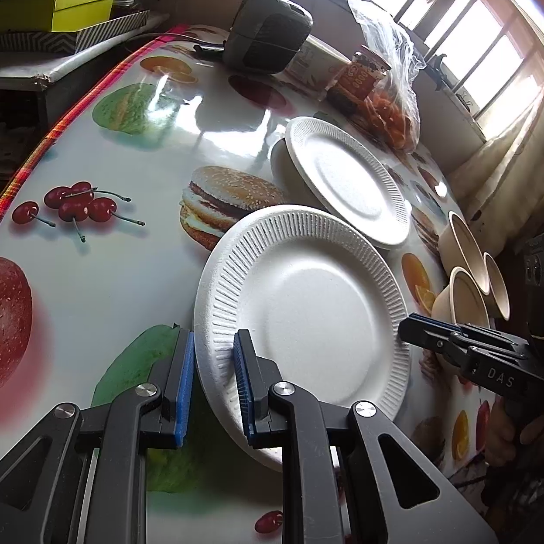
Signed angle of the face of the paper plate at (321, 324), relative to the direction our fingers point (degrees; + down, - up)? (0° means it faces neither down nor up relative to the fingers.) -37
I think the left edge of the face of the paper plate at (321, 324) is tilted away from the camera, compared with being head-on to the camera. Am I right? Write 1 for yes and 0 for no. 0
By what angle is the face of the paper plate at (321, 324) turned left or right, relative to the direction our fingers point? Right by 20°.
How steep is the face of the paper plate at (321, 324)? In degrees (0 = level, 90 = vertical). 3°.
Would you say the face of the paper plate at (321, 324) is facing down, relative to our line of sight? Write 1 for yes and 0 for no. 0
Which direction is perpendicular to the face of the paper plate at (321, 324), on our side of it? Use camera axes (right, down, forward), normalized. (0.49, -0.35, -0.80)
